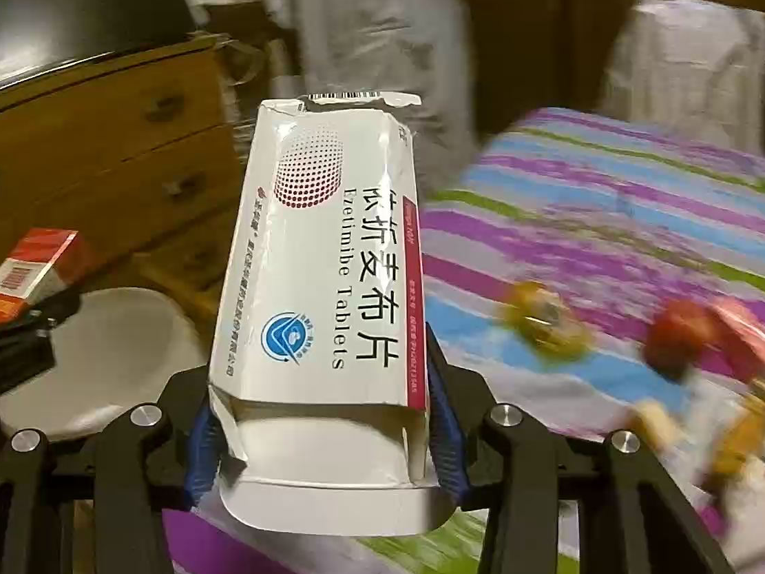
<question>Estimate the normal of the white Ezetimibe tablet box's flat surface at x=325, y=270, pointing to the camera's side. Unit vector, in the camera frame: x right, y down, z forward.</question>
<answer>(-0.04, -0.40, -0.91)</answer>
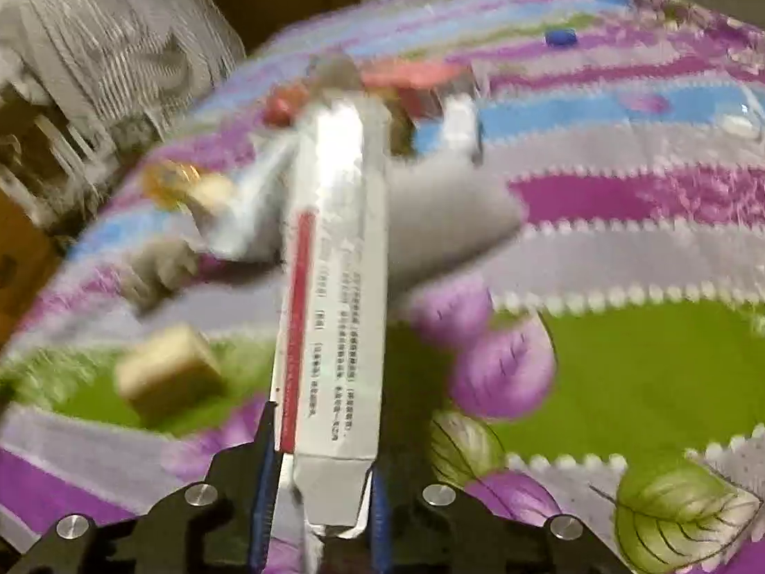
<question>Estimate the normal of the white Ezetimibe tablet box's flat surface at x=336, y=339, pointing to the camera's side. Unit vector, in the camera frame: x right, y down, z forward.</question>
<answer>(0.19, -0.28, -0.94)</answer>
